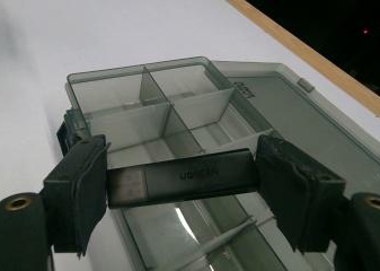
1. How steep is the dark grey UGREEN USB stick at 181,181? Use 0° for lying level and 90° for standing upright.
15 degrees
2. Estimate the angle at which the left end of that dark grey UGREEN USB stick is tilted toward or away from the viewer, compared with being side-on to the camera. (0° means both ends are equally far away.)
4 degrees toward the viewer
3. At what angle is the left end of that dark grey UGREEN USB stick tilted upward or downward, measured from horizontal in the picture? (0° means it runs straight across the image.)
10 degrees downward
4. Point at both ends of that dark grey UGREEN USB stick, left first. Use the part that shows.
107,193 and 256,167
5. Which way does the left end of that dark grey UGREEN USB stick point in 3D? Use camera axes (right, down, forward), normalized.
[-0.98, 0.17, -0.13]
